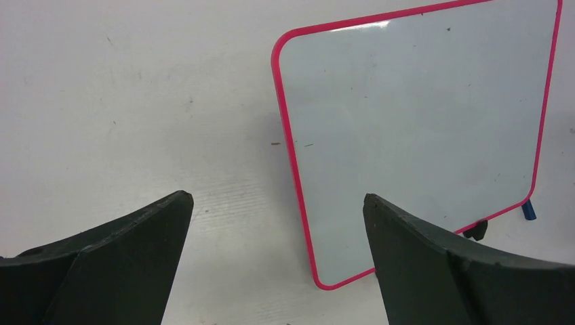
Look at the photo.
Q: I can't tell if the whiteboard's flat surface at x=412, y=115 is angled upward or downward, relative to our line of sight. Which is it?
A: down
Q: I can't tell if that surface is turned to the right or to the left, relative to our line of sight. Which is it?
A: right
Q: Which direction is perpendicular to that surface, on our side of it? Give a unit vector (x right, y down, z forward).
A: [0.34, 0.28, -0.90]
